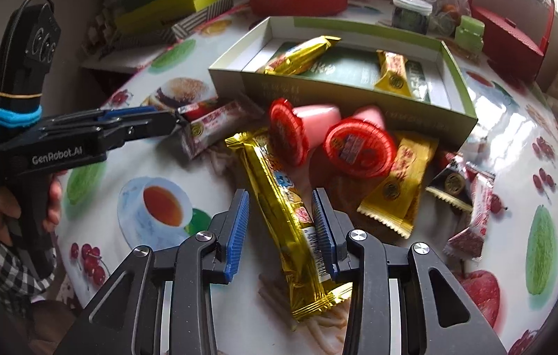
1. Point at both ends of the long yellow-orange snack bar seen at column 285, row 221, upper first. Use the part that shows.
column 248, row 129 and column 325, row 310
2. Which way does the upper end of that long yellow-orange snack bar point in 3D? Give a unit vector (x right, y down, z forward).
[-0.36, -0.83, 0.42]
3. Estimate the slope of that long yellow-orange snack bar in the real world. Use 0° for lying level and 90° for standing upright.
4°
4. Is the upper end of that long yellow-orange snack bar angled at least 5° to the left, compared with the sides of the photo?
yes
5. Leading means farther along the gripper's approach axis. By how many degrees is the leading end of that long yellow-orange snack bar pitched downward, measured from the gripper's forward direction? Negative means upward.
-38
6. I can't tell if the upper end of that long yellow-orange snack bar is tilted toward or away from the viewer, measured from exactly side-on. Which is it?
away
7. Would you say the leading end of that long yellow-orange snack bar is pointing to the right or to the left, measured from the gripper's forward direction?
left
